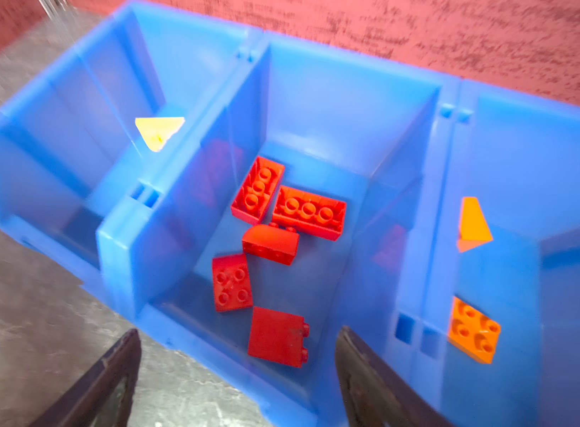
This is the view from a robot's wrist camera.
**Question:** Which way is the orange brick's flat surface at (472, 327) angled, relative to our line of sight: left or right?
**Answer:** Right.

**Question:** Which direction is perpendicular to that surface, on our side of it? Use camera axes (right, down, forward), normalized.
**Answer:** x=0.09, y=-0.33, z=-0.94

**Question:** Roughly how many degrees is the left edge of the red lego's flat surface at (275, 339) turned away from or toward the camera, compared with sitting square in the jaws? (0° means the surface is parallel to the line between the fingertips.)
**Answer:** Away by 5 deg.

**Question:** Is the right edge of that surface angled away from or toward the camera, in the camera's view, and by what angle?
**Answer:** Away by 4 deg.

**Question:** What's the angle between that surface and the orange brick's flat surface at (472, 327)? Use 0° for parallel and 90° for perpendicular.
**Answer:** 6 deg.

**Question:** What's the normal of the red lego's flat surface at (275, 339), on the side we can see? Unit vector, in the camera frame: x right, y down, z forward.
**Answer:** x=0.12, y=-0.43, z=-0.90

